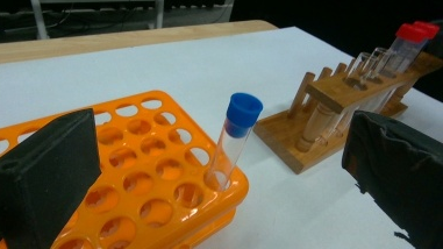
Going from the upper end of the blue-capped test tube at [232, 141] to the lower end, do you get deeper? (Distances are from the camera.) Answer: Yep.
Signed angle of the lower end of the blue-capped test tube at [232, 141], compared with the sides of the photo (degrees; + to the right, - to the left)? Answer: -22
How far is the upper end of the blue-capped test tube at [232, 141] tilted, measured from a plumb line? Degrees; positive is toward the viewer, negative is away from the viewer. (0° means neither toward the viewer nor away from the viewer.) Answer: 1
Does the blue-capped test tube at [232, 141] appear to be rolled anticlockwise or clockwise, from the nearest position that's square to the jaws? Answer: Clockwise.
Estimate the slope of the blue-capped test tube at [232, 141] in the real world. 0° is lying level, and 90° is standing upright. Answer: 88 degrees.
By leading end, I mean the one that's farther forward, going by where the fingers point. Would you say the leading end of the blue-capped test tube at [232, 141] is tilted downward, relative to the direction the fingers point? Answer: Yep.
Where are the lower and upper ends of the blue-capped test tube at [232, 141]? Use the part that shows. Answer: [212, 188] and [251, 95]
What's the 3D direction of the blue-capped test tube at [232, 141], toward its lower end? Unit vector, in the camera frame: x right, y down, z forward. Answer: x=-0.25, y=0.71, z=0.66
